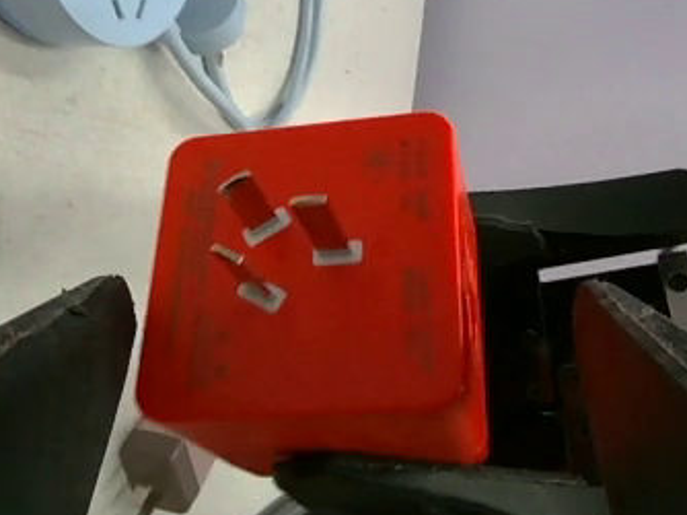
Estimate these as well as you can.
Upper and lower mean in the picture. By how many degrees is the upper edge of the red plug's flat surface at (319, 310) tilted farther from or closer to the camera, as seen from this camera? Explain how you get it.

Normal (right, down, forward): x=-0.20, y=-0.40, z=-0.89
Result: 21 degrees farther

